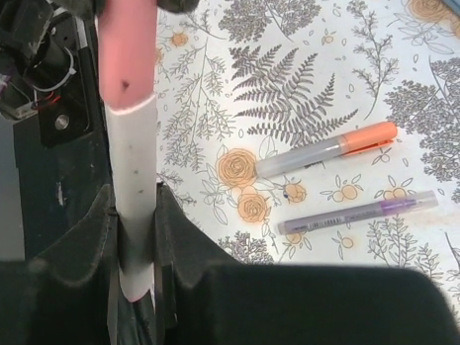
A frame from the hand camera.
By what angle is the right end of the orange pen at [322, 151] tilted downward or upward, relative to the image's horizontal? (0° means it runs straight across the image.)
16 degrees up
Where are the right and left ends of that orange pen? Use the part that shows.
[397, 130] and [256, 170]
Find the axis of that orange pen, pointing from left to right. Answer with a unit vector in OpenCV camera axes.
[0.95, -0.28, -0.11]
